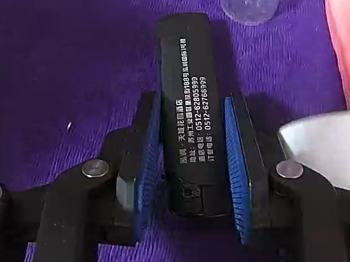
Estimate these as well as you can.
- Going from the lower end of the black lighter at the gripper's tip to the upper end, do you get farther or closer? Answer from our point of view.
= Farther
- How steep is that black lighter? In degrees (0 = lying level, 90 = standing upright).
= 2 deg
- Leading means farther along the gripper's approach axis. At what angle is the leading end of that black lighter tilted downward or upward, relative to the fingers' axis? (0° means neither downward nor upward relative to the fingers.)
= 43 deg up
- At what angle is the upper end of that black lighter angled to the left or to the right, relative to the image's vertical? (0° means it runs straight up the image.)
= 4 deg left
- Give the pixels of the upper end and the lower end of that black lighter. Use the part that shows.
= (186, 12) and (200, 228)
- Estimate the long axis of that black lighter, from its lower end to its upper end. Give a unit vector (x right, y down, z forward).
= [-0.04, -0.97, 0.22]
